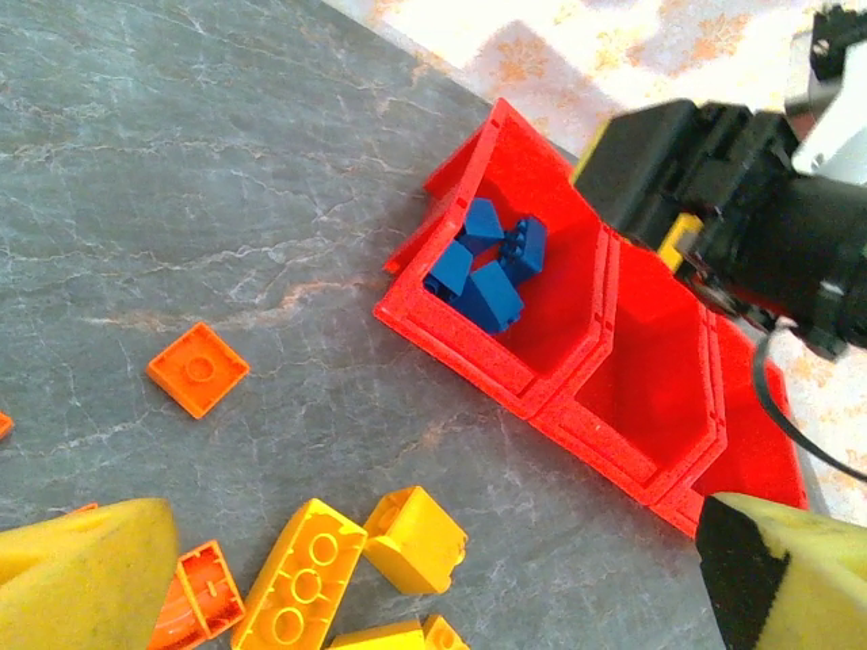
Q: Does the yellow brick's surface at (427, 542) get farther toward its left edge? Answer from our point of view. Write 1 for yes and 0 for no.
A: 0
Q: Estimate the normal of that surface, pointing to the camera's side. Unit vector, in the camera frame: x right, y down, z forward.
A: [0.60, -0.39, -0.70]
